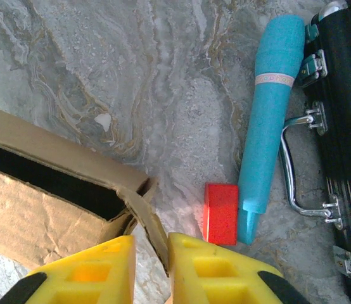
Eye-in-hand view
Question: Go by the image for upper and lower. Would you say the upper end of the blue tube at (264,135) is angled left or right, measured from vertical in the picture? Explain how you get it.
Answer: Ends: upper (285,15); lower (245,243)
Result: right

